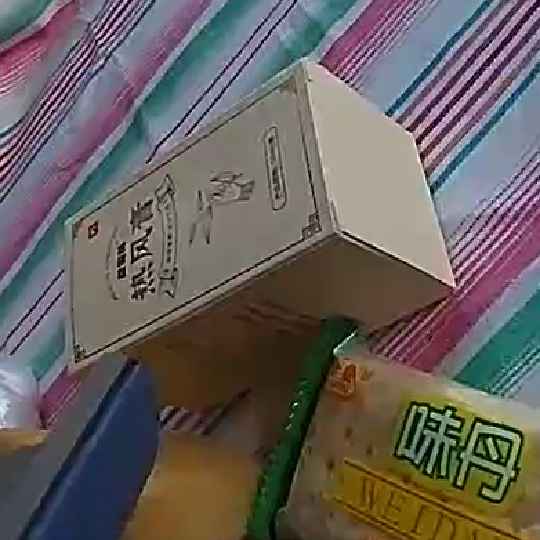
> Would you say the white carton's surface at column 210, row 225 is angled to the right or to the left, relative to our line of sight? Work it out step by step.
Normal (right, down, forward): (-0.66, -0.29, -0.69)
Result: to the left
